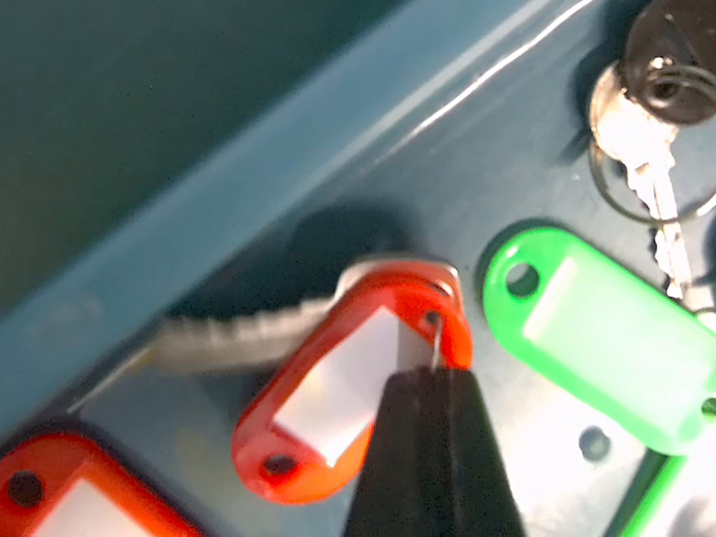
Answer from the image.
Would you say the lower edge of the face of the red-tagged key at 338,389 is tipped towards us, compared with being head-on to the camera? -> no
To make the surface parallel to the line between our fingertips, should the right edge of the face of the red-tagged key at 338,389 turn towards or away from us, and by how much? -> 0 deg
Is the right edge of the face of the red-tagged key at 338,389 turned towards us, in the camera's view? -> yes
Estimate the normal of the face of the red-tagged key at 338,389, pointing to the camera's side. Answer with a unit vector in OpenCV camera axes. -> x=-0.11, y=0.39, z=-0.91
